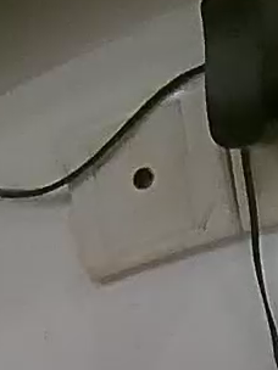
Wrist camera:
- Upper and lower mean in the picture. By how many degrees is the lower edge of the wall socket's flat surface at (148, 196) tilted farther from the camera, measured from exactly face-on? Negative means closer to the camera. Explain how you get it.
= Normal (right, down, forward): [-0.43, 0.13, -0.89]
Result: 9
